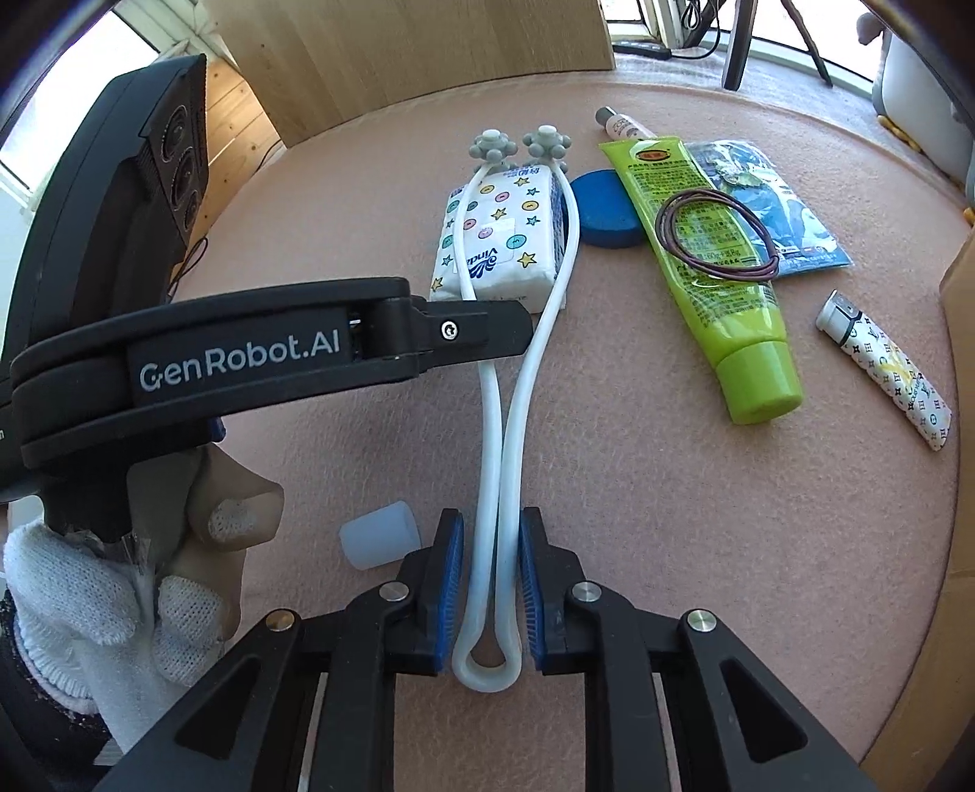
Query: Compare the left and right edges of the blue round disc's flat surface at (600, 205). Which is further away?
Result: left
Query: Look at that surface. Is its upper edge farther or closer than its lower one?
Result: farther
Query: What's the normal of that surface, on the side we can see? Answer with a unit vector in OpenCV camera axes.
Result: [-0.37, -0.34, -0.87]
